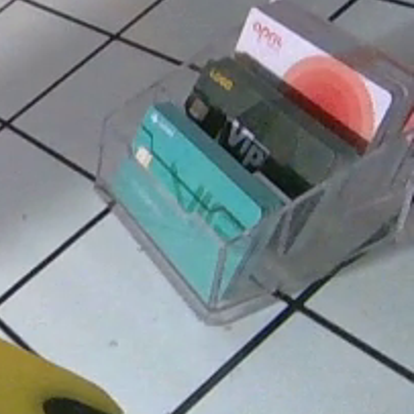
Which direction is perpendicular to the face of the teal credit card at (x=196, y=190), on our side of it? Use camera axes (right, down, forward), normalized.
(-0.76, -0.02, -0.65)
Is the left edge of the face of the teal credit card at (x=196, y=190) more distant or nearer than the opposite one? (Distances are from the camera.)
More distant.
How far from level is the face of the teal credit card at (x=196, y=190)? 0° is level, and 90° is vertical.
53°.
